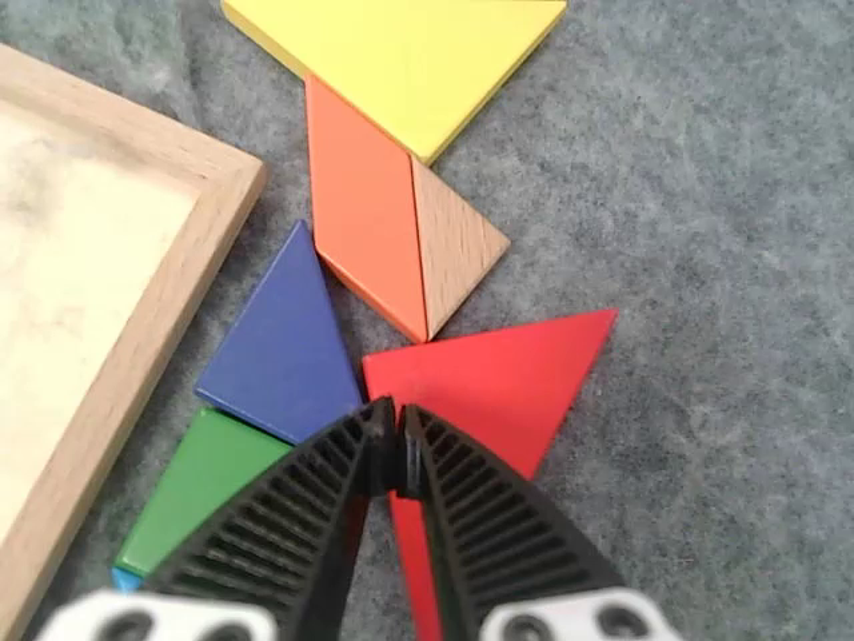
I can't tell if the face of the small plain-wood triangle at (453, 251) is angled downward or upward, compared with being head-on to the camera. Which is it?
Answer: up
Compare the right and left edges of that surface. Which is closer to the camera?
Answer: left
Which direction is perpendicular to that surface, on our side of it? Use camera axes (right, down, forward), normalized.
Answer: x=0.21, y=-0.22, z=-0.95
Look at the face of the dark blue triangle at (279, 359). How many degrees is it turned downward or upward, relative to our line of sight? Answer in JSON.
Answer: {"direction": "up", "degrees": 10}
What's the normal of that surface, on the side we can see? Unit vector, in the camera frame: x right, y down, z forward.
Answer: x=0.20, y=-0.24, z=-0.95
